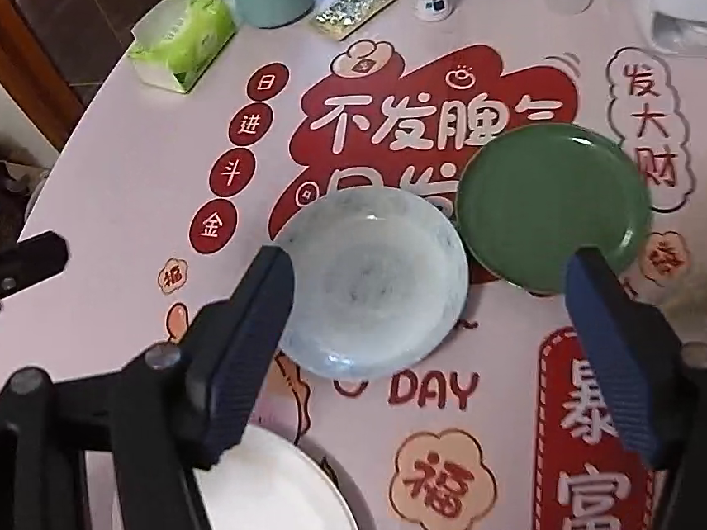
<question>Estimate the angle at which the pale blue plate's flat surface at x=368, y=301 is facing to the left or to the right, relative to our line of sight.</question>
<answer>15° to the left.</answer>
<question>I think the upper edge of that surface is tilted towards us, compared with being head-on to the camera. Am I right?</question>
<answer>No.</answer>
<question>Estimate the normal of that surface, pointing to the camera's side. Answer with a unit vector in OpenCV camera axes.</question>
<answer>(-0.28, -0.35, -0.90)</answer>
